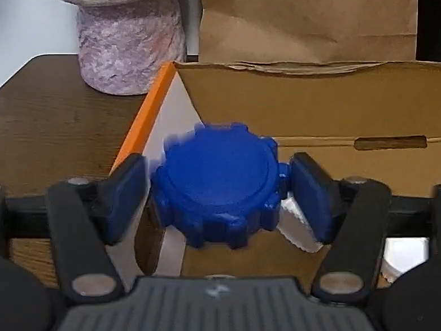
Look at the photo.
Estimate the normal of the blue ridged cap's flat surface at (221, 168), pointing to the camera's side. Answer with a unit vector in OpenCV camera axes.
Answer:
[-0.04, -0.65, -0.76]
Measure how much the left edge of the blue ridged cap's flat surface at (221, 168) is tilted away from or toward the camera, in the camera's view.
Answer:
Away from the camera by 3°
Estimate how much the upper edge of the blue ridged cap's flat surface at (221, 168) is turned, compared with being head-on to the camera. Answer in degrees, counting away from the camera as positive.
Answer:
40
